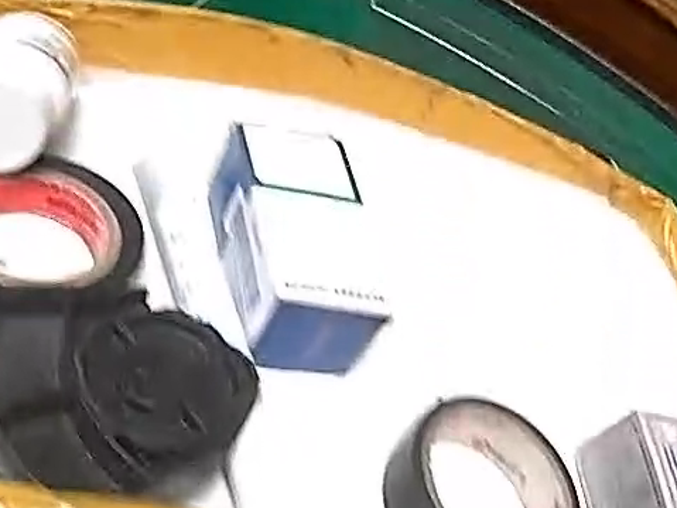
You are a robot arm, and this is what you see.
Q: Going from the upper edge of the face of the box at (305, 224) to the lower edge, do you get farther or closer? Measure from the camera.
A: Closer.
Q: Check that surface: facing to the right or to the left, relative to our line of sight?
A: To the right.
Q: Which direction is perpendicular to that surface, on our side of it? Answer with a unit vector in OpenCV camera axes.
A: [0.39, -0.62, -0.68]
